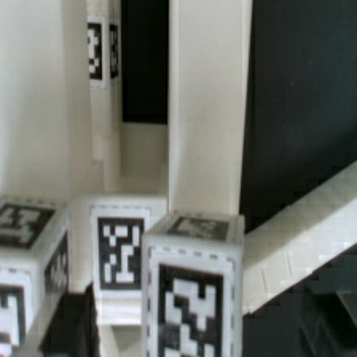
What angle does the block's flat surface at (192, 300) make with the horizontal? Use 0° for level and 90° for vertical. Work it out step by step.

Normal (right, down, forward): [-0.24, 0.11, -0.96]
Up: [-0.04, 0.28, -0.96]
Result: 15°

